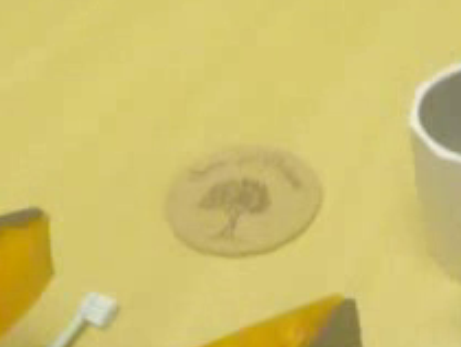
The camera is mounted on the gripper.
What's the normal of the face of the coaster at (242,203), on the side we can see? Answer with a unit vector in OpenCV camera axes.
x=-0.24, y=-0.67, z=-0.70
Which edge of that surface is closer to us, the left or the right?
Right.
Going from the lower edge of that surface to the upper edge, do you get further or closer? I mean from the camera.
Further.
